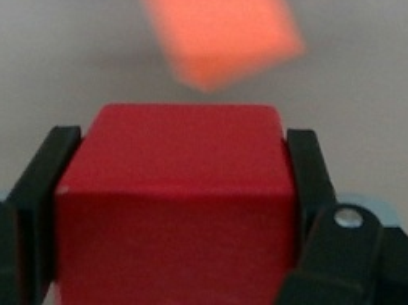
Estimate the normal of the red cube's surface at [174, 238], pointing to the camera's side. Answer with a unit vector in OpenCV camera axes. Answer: x=-0.03, y=0.40, z=-0.91
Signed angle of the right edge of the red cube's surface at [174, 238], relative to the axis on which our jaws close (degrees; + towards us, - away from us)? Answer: 0
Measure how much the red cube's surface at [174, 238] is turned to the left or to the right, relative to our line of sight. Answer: 4 degrees left
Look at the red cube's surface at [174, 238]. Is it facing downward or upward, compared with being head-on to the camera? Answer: Down
